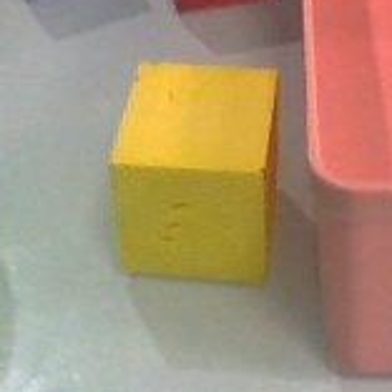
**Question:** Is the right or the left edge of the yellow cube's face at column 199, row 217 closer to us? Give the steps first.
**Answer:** Normal (right, down, forward): x=-0.17, y=0.71, z=-0.69
Result: right

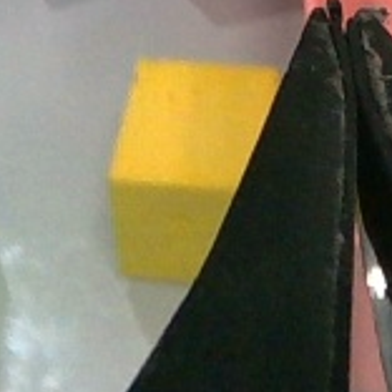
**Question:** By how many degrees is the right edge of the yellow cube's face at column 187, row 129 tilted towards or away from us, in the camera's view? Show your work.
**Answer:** Normal (right, down, forward): x=-0.05, y=-0.60, z=-0.80
Result: towards by 4 degrees

